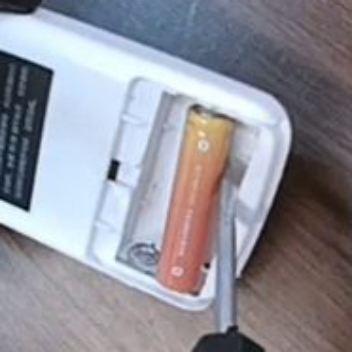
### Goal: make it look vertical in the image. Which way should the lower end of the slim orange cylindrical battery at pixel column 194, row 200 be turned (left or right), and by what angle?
Turn it right by 12 degrees

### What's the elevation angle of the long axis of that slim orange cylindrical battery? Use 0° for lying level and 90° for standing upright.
24 degrees

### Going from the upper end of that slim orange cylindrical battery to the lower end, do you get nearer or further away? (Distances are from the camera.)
Further away

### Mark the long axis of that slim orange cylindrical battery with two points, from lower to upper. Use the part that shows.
column 176, row 291 and column 213, row 110

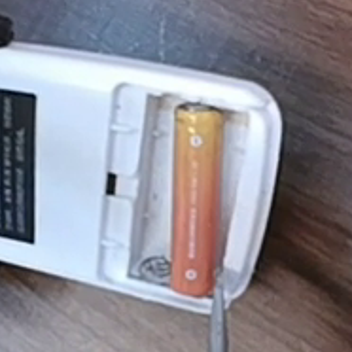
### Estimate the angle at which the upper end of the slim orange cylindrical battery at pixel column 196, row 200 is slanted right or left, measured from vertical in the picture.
Right by 3 degrees

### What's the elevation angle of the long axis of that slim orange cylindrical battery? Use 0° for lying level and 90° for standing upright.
23 degrees

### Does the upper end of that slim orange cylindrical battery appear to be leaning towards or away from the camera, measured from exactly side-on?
Towards

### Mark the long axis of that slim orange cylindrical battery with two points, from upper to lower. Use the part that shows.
column 200, row 105 and column 191, row 296

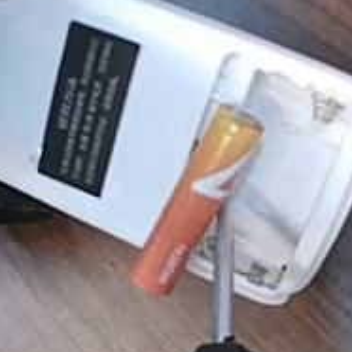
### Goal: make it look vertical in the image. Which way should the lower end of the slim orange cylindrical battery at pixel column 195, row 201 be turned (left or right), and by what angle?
Turn it right by 29 degrees

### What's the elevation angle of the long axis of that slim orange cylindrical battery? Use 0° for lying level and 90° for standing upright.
17 degrees

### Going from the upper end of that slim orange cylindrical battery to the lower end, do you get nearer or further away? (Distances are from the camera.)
Further away

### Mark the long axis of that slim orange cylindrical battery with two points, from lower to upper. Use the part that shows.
column 146, row 290 and column 245, row 113

